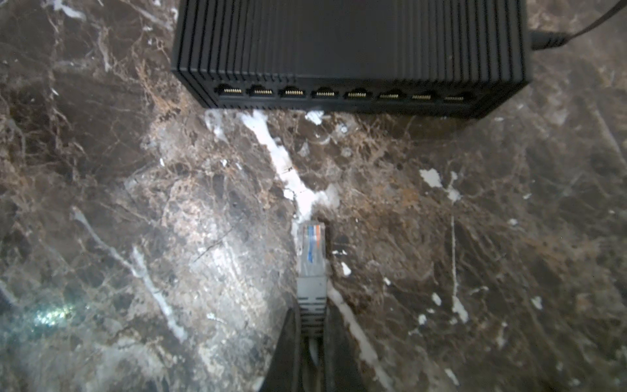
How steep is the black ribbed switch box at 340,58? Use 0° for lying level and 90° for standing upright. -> 0 deg
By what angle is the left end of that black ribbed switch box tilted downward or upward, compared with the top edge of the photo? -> 1 deg up
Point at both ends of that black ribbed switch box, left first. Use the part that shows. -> 168,56 and 538,61
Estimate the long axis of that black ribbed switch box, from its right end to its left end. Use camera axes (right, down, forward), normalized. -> (-1.00, -0.04, 0.04)
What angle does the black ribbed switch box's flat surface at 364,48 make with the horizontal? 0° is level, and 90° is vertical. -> 0 deg
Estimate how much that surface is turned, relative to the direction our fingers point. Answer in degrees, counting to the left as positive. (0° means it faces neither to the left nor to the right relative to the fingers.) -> 3
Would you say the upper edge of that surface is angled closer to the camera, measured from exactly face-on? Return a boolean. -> False
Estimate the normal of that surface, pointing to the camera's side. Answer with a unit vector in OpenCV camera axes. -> (-0.03, -0.13, -0.99)
